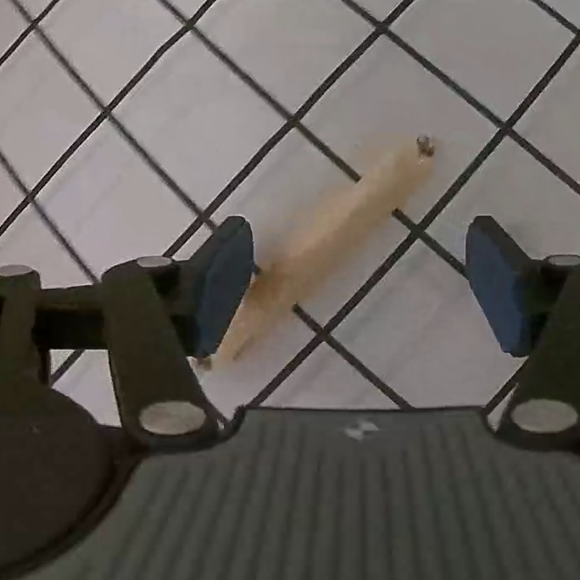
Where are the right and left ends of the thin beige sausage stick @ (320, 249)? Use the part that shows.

(429, 137) and (209, 357)

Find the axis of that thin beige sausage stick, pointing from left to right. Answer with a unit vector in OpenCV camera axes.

x=0.70, y=-0.70, z=-0.10

